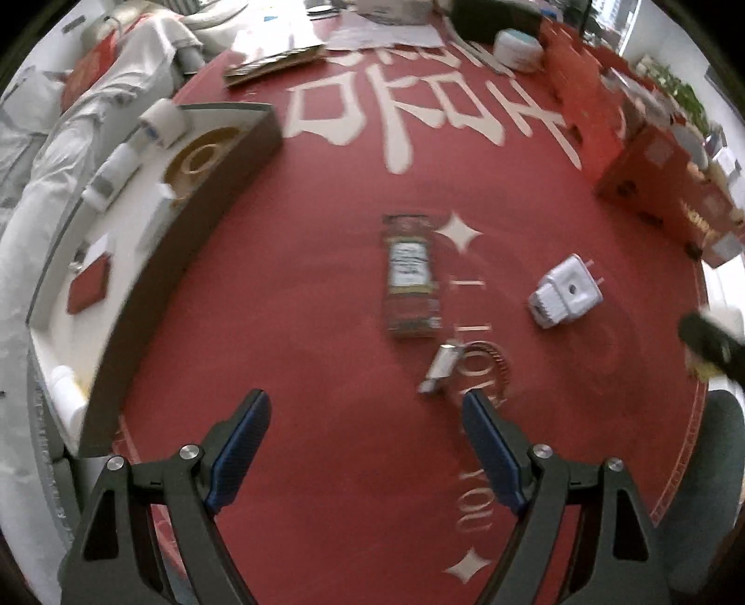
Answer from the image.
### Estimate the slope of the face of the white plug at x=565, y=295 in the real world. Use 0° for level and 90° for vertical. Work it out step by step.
Normal (right, down, forward): x=-0.13, y=-0.25, z=-0.96
Up: x=-0.04, y=-0.31, z=-0.95
Result: 6°.

